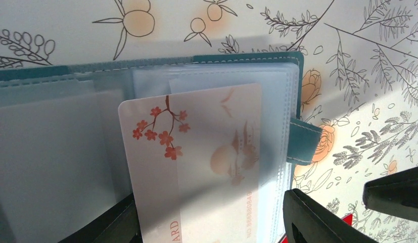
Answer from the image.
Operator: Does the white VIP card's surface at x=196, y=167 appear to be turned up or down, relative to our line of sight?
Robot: Down
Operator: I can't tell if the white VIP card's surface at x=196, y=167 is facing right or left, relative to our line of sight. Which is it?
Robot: Right
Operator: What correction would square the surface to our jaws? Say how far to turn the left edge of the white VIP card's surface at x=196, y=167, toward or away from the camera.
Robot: Turn it 29° away from the camera
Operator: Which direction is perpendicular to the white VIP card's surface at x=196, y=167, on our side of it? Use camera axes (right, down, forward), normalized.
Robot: (0.45, 0.28, -0.85)
